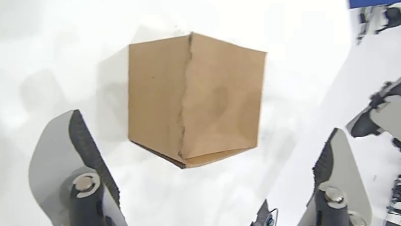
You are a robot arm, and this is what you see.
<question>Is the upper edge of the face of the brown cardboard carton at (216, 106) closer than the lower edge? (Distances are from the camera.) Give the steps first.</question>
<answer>Normal (right, down, forward): [0.62, 0.16, -0.77]
Result: Yes.</answer>
